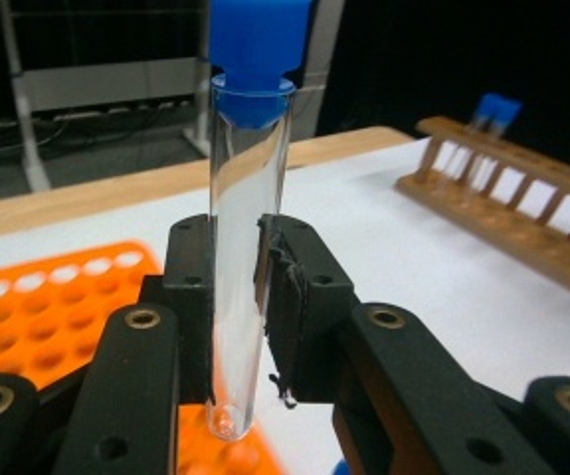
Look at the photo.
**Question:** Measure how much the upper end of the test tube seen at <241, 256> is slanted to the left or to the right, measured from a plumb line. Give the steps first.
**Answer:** Ends: upper <252, 77>; lower <229, 440>
Axis, lower to upper (right, down, forward): (0.10, -0.84, -0.53)
Up: (0.17, -0.80, -0.57)
Result: 4° to the left

